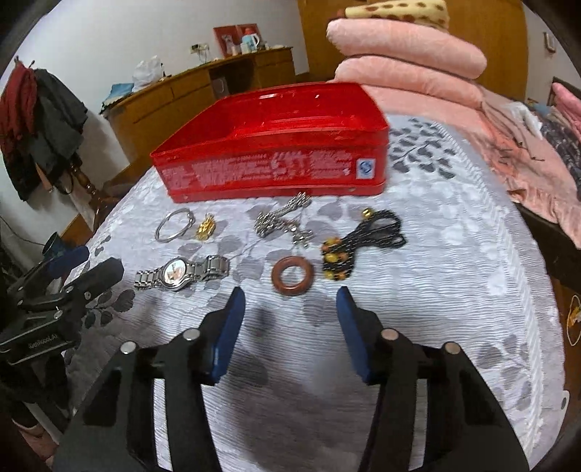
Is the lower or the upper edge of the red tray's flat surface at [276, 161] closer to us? Upper
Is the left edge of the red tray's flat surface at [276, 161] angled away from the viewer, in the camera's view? Yes
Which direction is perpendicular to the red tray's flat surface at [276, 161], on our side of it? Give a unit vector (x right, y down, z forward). (-0.14, 0.74, -0.65)
